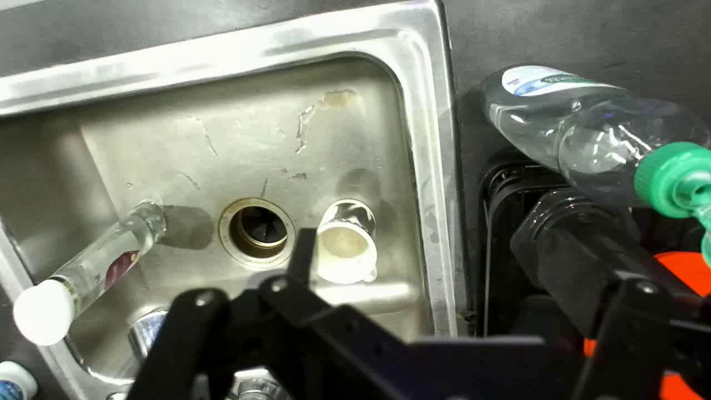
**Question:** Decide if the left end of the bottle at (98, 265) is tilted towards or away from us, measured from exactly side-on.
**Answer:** towards

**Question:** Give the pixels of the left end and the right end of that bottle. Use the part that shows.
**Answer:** (20, 334) and (162, 208)

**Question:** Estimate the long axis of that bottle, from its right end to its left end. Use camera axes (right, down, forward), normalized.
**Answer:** x=-0.11, y=0.45, z=-0.89

